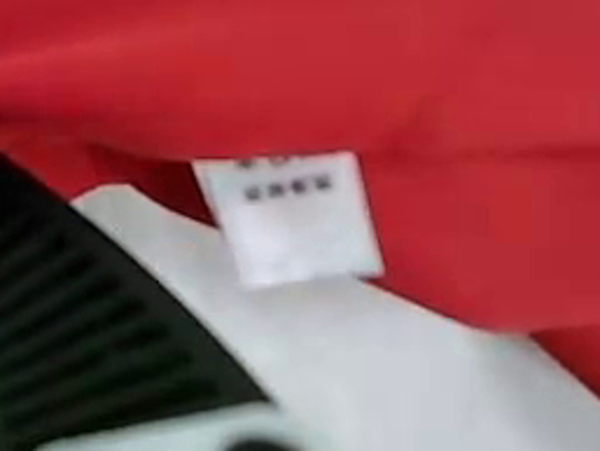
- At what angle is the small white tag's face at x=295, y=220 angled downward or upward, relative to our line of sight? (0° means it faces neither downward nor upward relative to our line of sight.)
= down by 27°
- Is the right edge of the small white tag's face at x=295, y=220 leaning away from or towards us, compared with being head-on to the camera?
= away
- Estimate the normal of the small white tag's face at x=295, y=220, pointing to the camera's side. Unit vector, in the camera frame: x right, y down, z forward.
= x=0.24, y=0.44, z=-0.86
